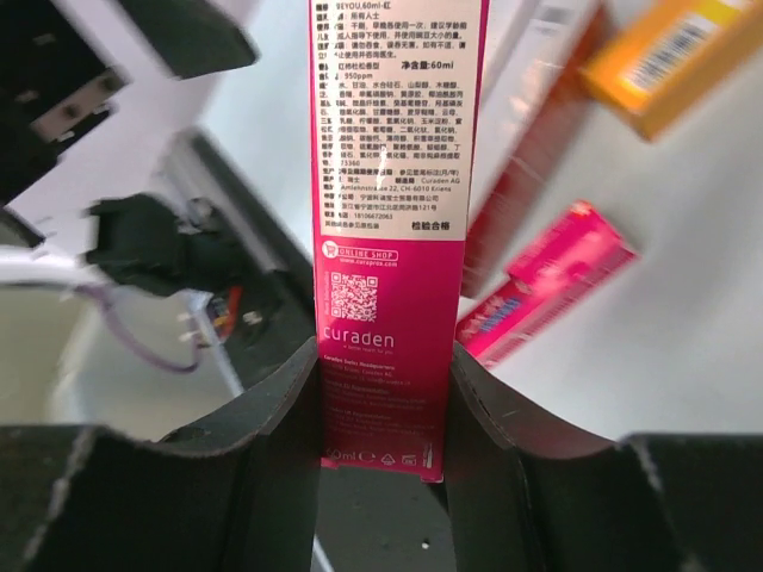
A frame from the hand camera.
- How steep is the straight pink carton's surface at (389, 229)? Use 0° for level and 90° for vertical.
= 45 deg.
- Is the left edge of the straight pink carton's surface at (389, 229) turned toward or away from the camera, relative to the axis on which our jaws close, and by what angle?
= Away from the camera by 5 deg.
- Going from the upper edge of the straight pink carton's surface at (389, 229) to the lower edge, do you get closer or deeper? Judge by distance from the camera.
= Deeper.
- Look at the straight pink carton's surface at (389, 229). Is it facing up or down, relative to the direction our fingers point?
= Up.
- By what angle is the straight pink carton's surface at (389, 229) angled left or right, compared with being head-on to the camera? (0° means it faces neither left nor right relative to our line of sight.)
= Left by 5 deg.
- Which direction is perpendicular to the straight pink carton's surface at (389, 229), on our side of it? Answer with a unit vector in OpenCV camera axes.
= (-0.11, 0.33, -0.94)
